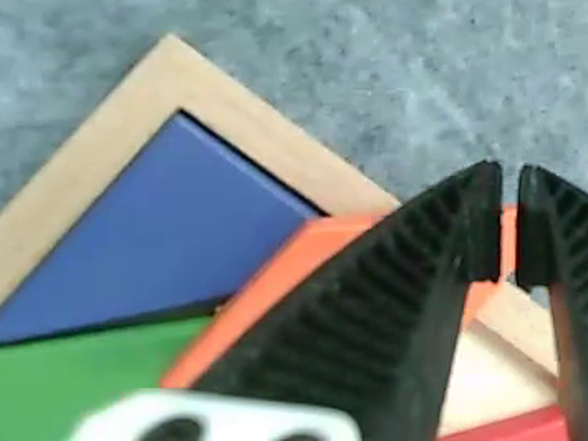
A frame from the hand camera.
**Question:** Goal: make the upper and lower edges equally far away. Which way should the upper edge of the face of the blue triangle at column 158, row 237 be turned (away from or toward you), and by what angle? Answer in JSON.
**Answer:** {"turn": "away", "degrees": 7}

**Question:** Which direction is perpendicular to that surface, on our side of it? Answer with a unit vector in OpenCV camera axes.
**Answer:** [-0.01, 0.11, -0.99]

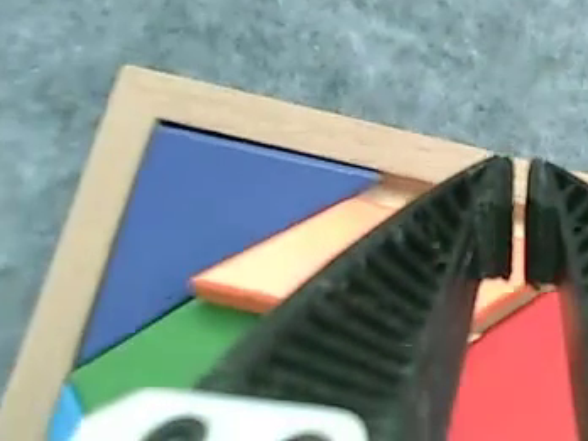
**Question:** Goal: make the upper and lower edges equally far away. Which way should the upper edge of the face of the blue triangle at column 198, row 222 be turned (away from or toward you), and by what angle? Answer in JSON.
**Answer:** {"turn": "away", "degrees": 2}

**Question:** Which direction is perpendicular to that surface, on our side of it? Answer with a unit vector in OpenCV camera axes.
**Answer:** [-0.20, 0.04, -0.98]

